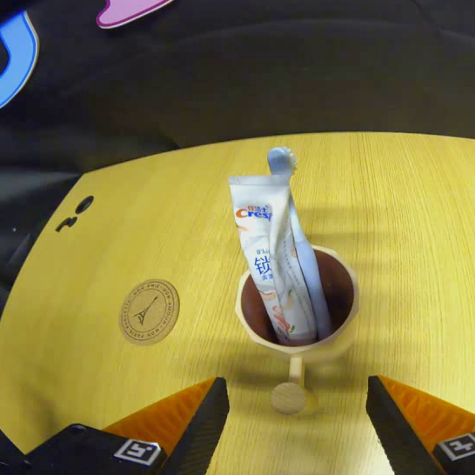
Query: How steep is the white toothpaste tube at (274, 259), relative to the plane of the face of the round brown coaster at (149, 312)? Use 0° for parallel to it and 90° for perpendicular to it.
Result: 54 degrees.
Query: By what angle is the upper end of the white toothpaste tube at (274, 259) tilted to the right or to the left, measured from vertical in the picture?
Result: 16 degrees left.
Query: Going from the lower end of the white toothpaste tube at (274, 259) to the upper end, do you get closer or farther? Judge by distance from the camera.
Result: Closer.
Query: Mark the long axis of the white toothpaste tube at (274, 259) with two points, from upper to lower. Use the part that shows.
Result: (251, 173) and (300, 345)
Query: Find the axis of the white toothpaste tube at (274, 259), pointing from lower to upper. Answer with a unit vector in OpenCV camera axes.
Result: (-0.27, -0.93, -0.25)
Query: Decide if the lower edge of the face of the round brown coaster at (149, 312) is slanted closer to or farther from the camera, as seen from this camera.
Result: Closer.
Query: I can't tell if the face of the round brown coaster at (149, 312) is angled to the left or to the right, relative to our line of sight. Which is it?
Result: Left.
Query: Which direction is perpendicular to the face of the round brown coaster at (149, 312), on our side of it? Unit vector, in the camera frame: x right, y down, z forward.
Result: (-0.35, -0.57, -0.75)
